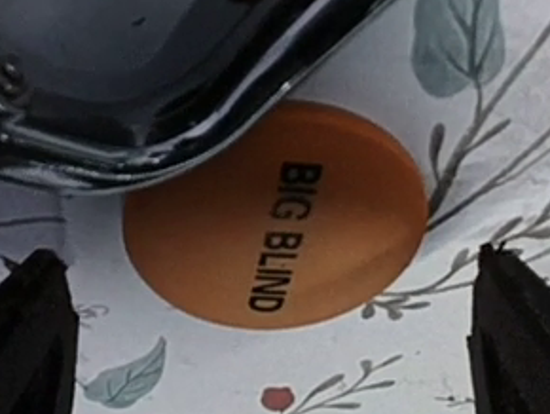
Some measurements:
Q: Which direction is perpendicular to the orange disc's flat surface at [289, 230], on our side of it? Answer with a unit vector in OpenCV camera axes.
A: x=0.09, y=0.67, z=-0.74
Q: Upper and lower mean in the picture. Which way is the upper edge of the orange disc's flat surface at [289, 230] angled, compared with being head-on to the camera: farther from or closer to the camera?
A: Closer to the camera
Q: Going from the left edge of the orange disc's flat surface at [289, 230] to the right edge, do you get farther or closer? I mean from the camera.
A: Farther
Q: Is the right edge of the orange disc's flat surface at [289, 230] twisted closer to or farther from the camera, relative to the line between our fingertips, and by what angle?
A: 5 degrees farther from the camera
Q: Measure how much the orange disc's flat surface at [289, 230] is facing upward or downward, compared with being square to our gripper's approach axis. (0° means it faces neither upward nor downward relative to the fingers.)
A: 5 degrees upward
